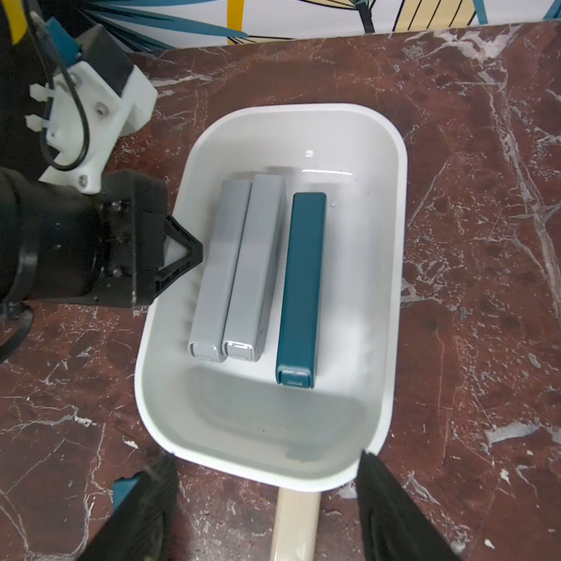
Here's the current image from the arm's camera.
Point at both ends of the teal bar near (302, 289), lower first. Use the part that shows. (293, 387) and (310, 192)
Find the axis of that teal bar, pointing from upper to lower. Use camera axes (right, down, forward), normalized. (-0.11, 0.95, -0.30)
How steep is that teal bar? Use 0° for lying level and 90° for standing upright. 1°
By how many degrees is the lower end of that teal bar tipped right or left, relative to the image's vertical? Left by 5°
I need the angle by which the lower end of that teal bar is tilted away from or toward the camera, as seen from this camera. Toward by 18°
